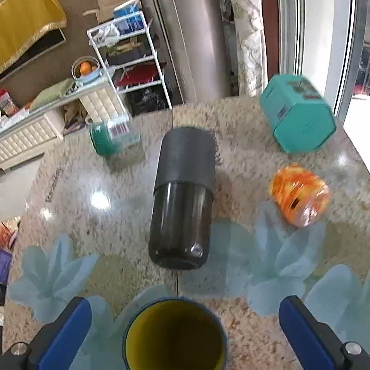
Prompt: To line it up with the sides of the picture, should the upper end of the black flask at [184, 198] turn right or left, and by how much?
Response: turn it left by 6 degrees

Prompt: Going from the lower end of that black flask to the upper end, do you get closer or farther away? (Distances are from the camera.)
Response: farther away

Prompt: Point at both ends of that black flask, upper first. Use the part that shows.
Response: [192, 126] and [176, 269]

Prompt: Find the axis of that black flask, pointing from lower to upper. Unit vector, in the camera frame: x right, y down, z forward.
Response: (0.10, -0.87, 0.48)

